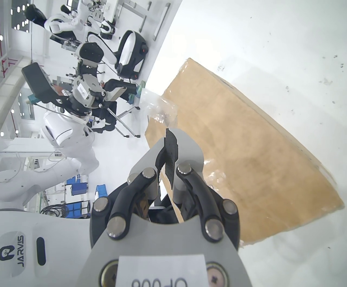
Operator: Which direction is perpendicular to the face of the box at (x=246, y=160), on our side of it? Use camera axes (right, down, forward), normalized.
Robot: [-0.78, -0.01, -0.63]
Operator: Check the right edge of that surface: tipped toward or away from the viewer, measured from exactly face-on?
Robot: Toward
